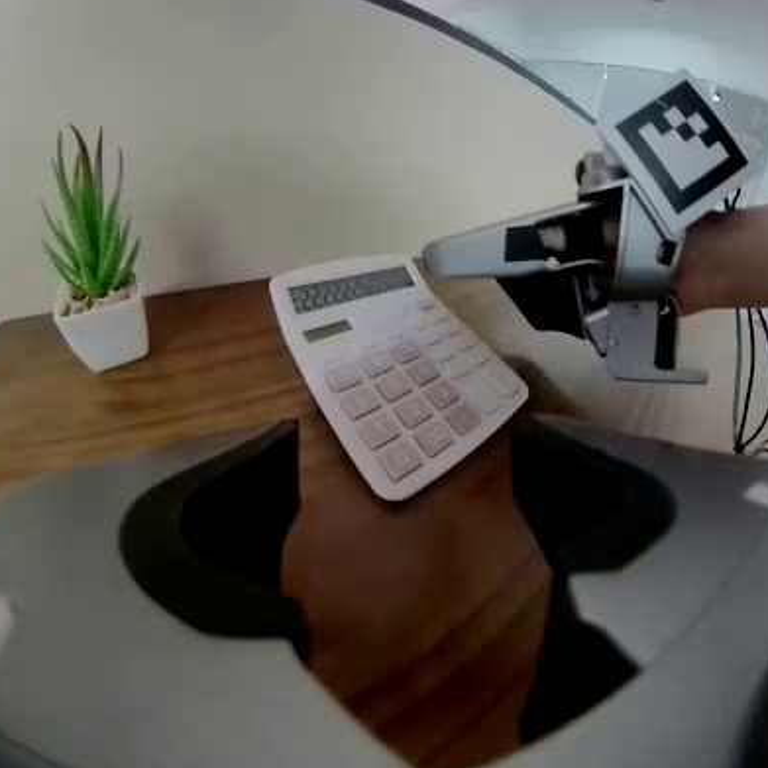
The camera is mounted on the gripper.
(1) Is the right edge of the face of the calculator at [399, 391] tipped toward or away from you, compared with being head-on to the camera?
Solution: away from me
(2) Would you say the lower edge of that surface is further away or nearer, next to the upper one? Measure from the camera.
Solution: nearer
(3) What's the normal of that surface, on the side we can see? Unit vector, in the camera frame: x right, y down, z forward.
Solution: [0.22, -0.51, -0.83]
